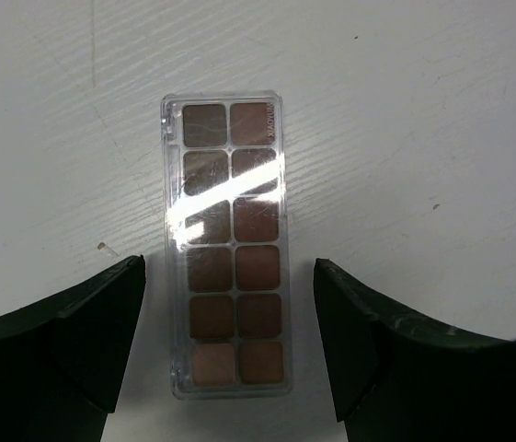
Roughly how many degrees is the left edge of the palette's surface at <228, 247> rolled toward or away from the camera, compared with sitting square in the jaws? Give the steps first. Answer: Normal (right, down, forward): x=0.01, y=-0.03, z=-1.00
Line between the fingertips: x=1.00, y=0.00, z=0.04
Result: 1 degree away from the camera
